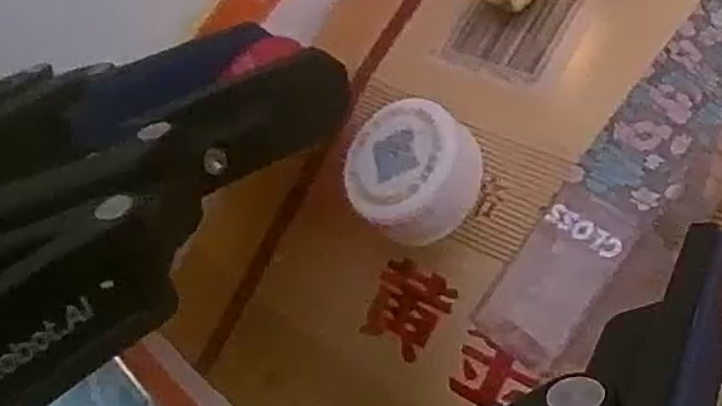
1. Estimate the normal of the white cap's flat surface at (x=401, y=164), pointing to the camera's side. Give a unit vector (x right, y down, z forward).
x=-0.56, y=-0.36, z=-0.75
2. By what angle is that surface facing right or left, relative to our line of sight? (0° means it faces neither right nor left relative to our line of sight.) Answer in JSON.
{"direction": "left", "degrees": 34}
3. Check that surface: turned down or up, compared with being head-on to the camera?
Up.
